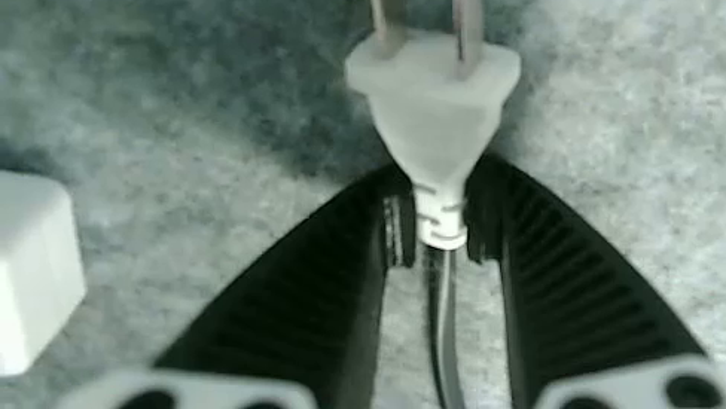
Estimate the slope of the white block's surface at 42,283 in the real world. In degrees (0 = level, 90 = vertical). 90°.
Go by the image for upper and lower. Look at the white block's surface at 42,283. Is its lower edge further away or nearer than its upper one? Further away.
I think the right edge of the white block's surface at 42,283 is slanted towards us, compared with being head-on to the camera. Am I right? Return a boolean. False
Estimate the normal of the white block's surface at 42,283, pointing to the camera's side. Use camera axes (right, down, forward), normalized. [0.99, 0.14, -0.10]
